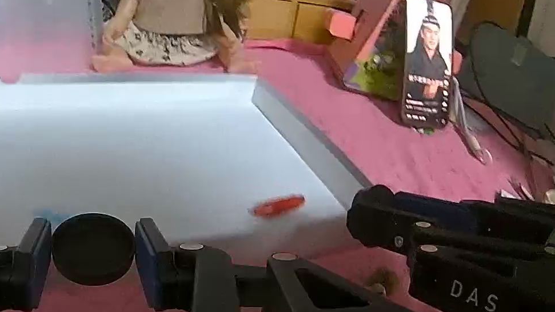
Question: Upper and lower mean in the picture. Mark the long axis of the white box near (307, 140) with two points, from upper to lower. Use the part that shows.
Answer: (252, 86) and (359, 196)

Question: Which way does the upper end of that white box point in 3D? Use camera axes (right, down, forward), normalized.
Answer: [-0.48, -0.55, 0.68]

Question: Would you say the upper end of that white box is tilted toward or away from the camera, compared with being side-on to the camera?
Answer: Away.

